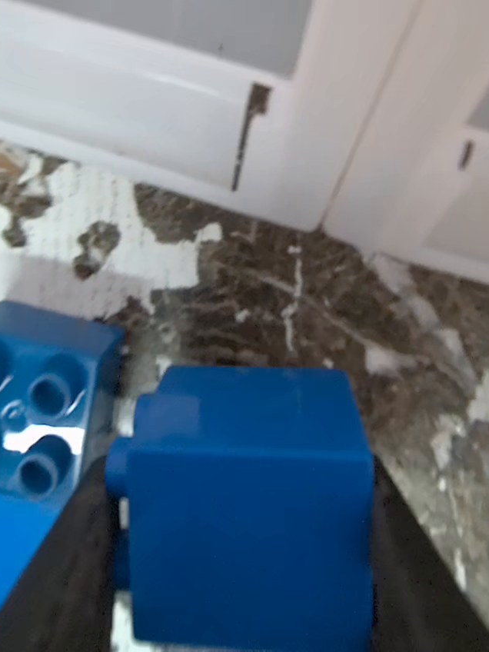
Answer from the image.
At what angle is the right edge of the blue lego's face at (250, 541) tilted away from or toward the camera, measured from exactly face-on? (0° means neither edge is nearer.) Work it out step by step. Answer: Normal (right, down, forward): (-0.05, 0.28, -0.96)
Result: 3 degrees toward
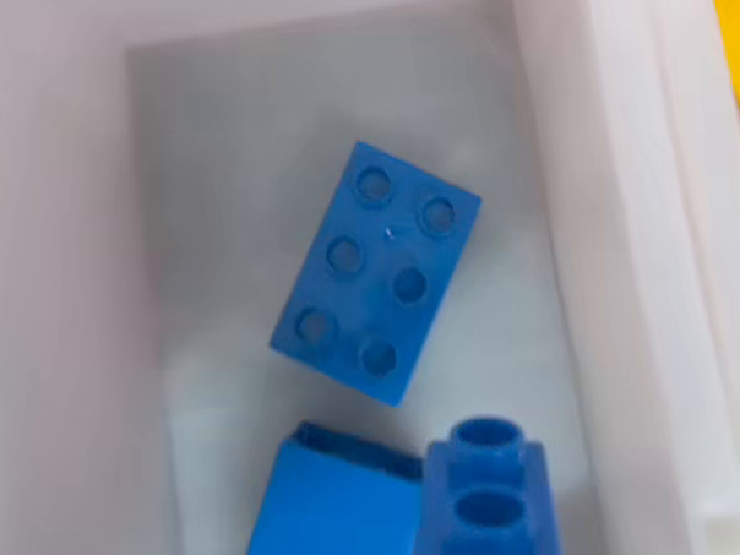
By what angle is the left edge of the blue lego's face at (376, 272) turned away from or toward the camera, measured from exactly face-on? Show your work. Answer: Normal (right, down, forward): (-0.10, -0.04, -0.99)
Result: 5 degrees away
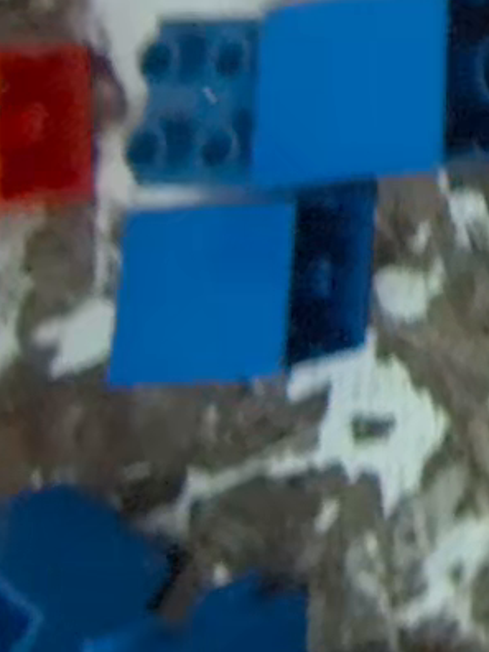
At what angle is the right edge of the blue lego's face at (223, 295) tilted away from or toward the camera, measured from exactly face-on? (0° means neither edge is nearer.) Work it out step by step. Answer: Normal (right, down, forward): (-0.78, 0.13, -0.61)
Result: 53 degrees toward
